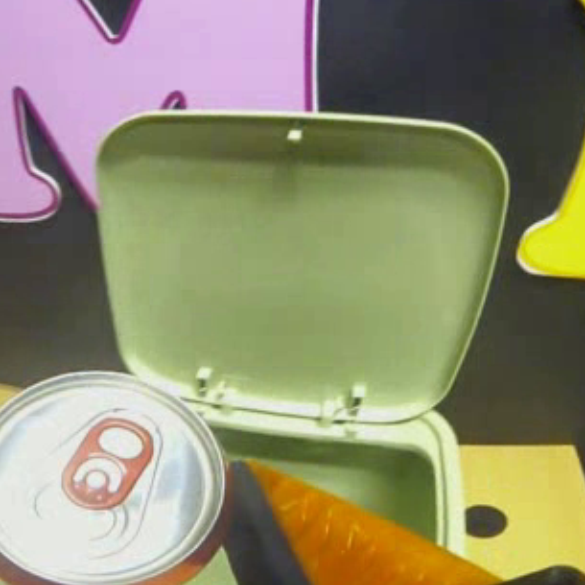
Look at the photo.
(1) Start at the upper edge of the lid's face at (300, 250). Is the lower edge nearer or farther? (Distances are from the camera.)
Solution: Farther.
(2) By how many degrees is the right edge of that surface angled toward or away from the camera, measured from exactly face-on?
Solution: 9 deg toward the camera.
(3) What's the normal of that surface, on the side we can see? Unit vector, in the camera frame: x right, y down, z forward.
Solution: [-0.16, 0.58, -0.80]
